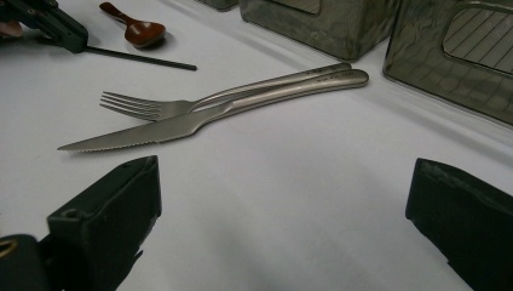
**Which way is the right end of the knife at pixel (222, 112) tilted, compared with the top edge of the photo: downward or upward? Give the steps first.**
Ends: right (367, 70); left (62, 159)
Result: Up

